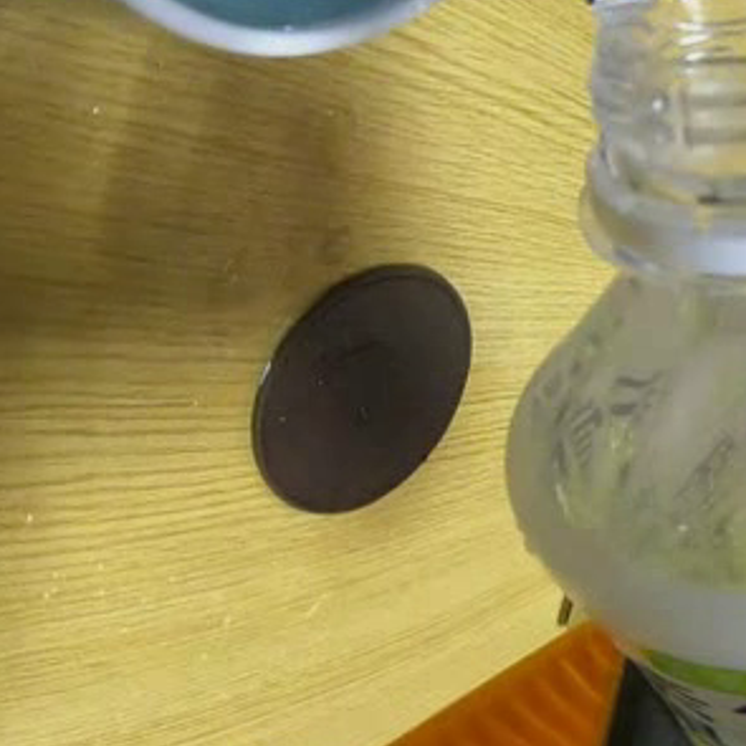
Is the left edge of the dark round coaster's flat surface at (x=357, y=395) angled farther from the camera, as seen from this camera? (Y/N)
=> N
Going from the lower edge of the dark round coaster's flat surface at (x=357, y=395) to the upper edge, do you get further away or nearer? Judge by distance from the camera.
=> nearer
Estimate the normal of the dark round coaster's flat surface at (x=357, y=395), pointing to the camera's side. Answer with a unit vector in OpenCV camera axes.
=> [0.68, 0.36, -0.64]
